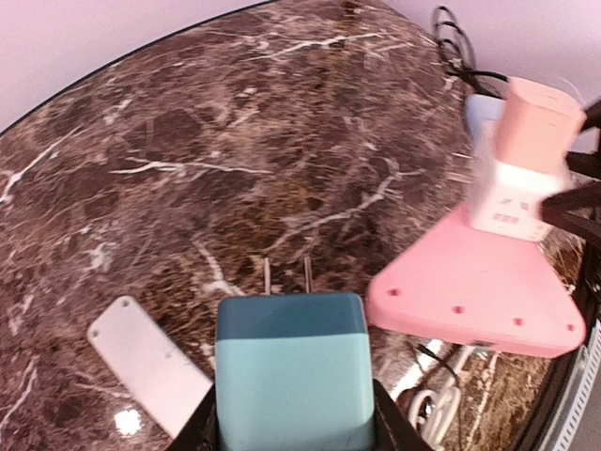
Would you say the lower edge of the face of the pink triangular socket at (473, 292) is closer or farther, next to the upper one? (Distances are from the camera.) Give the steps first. Normal (right, down, forward): x=-0.06, y=-0.55, z=-0.84
Result: closer
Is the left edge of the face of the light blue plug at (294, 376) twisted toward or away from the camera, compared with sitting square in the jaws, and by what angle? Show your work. Normal (right, down, forward): x=0.04, y=-0.49, z=-0.87
Line between the fingertips: x=1.00, y=-0.02, z=0.01
Result: toward by 2 degrees
